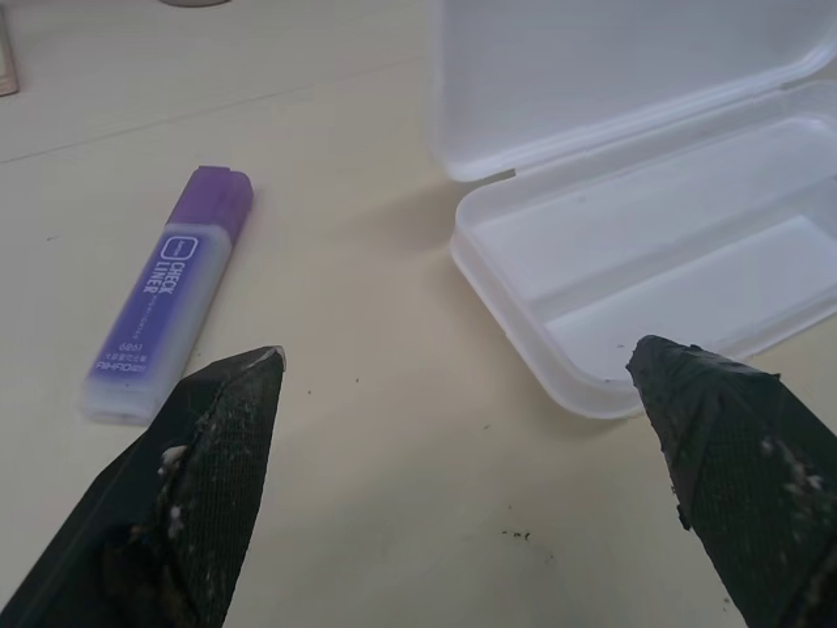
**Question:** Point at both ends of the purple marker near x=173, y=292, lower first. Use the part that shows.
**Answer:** x=111, y=425 and x=232, y=168

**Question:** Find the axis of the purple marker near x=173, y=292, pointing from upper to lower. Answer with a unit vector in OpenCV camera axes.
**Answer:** (-0.08, 0.79, -0.61)

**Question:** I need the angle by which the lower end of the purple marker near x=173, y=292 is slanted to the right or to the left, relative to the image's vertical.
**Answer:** 25° left

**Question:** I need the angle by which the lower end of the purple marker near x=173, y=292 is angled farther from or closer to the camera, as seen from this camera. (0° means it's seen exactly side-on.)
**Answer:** 35° closer

